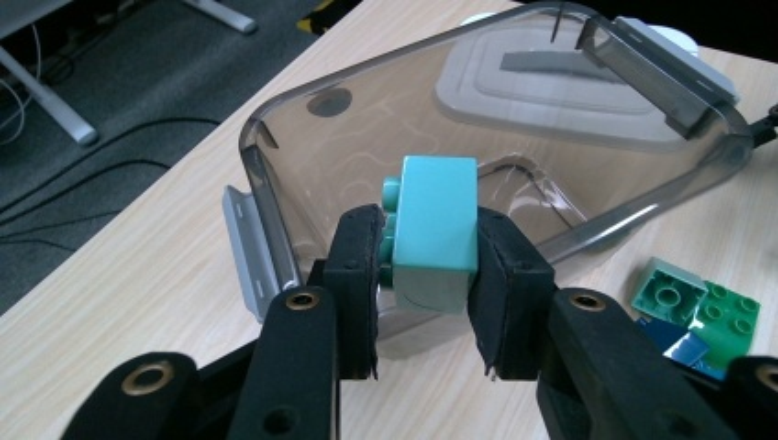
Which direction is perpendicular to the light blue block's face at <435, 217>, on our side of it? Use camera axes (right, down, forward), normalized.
x=-0.02, y=-0.53, z=-0.85

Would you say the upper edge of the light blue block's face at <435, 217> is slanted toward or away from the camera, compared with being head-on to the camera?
Away from the camera.

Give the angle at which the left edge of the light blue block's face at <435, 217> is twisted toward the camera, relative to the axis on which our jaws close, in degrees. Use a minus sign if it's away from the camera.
-1

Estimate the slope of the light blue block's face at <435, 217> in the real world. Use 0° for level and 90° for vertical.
5°.

